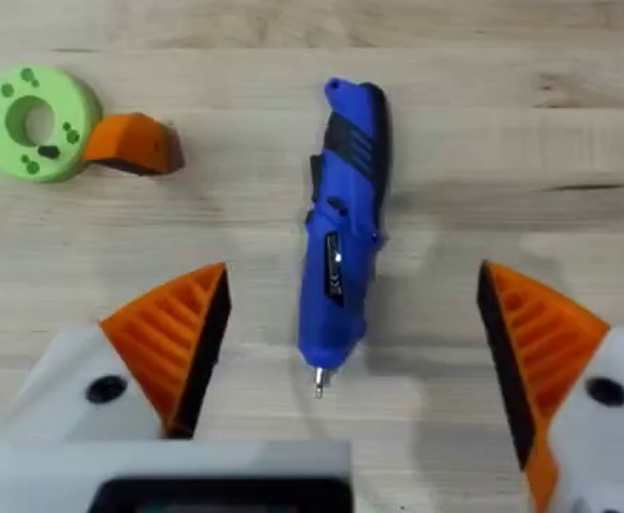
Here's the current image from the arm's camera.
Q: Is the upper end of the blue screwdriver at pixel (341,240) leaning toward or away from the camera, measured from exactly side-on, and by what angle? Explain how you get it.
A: Ends: upper (363,81); lower (320,397)
Axis, lower to upper (right, down, forward): x=0.14, y=-0.99, z=0.00
Result: 2 degrees away.
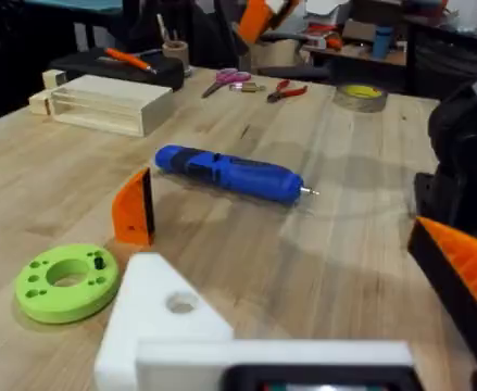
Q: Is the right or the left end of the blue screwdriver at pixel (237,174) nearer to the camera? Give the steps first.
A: Ends: right (317,195); left (156,154)
Axis, left to right (right, down, forward): x=0.90, y=0.25, z=-0.35
Result: Right.
